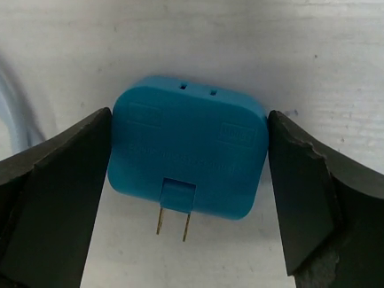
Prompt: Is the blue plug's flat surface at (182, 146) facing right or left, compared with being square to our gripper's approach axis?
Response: left

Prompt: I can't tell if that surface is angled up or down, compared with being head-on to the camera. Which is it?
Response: down

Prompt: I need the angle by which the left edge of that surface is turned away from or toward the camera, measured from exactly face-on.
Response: 12 deg away

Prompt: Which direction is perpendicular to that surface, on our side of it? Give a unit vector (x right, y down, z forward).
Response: (-0.16, 0.41, -0.90)

